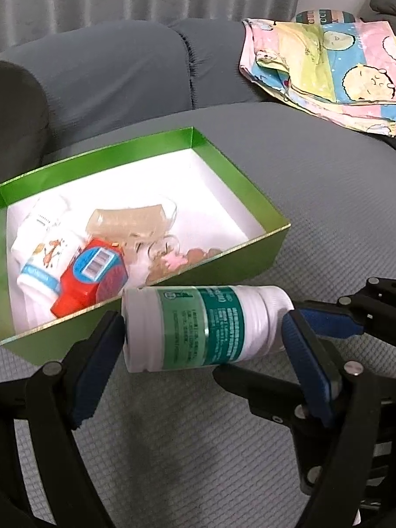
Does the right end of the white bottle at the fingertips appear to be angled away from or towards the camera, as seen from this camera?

Away.

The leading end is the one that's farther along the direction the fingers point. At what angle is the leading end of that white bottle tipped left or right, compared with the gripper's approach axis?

Right by 70 deg.

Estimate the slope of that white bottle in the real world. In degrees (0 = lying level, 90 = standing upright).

11 deg.

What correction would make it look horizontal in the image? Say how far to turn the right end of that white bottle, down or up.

Turn it down by 6 deg.

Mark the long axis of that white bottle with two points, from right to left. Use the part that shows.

(x=295, y=314) and (x=121, y=333)

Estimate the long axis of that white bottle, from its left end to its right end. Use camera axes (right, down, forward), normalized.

x=0.94, y=-0.01, z=0.34

